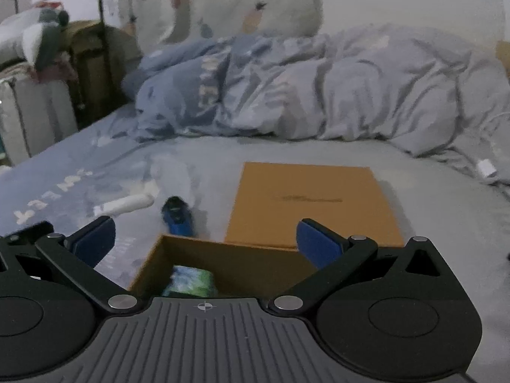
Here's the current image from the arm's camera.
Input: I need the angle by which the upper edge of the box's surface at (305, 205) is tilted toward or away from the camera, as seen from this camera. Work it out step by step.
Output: Normal (right, down, forward): x=0.01, y=-0.82, z=-0.57
Result: 53 deg away
